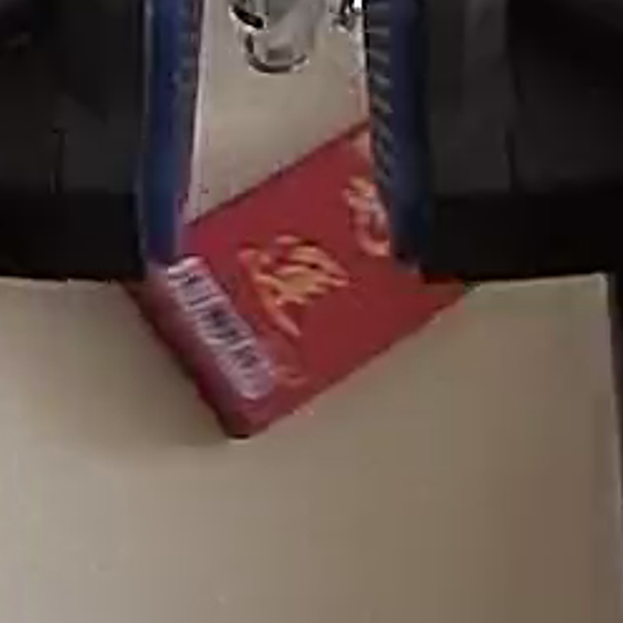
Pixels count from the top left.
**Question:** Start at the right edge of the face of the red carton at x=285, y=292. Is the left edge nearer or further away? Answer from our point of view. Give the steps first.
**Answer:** Normal (right, down, forward): [0.38, -0.15, -0.91]
Result: nearer

